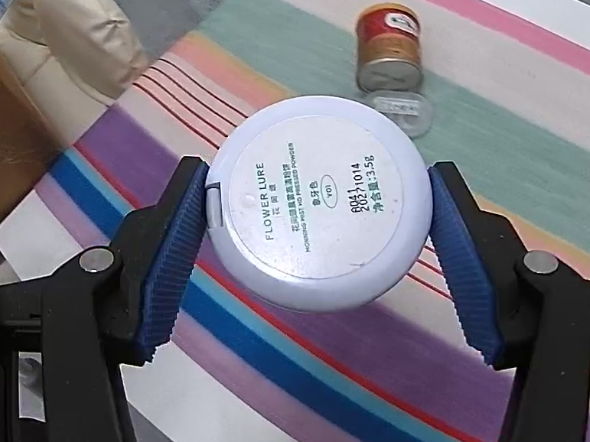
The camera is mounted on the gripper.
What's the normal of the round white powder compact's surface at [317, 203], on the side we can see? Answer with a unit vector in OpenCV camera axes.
x=-0.04, y=-0.22, z=-0.98
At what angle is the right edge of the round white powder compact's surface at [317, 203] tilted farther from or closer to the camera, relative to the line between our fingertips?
0°
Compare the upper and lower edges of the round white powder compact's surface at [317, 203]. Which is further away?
upper
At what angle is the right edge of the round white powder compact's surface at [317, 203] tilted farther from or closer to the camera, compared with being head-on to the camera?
0°
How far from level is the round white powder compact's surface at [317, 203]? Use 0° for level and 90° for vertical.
8°
